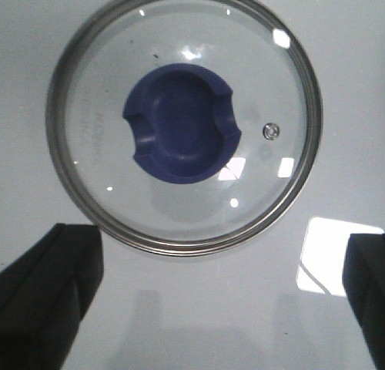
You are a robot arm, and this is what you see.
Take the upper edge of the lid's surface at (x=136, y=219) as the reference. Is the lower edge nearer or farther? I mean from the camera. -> Farther.
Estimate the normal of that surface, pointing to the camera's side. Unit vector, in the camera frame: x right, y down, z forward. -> (-0.05, 0.15, -0.99)
